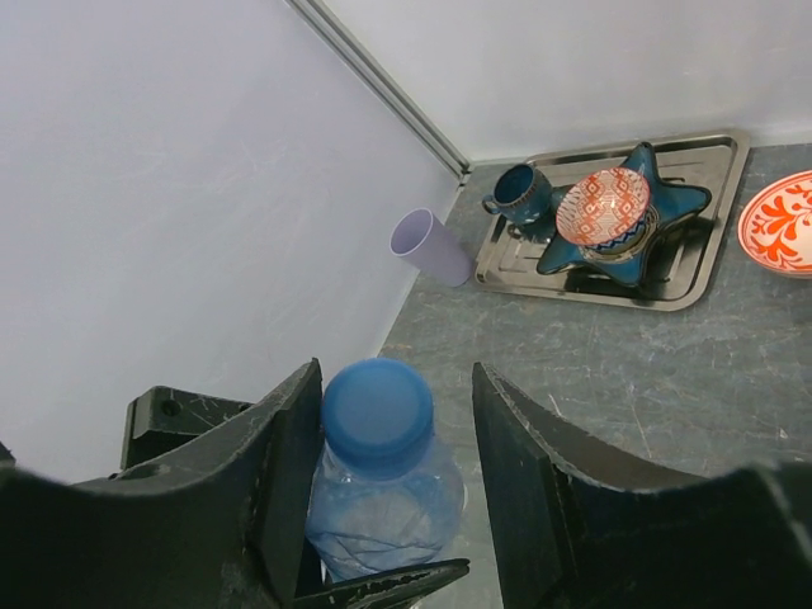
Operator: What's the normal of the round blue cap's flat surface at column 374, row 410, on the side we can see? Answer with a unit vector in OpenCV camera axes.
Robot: x=-0.07, y=-0.53, z=-0.84
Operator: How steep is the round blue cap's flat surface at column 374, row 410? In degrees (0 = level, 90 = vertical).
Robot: 37 deg.
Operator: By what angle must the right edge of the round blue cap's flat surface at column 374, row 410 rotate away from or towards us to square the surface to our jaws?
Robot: Turn it 4 deg away from us.
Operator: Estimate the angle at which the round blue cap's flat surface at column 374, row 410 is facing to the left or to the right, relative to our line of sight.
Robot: 8 deg left.
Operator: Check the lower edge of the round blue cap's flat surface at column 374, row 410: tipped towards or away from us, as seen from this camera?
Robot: Towards.
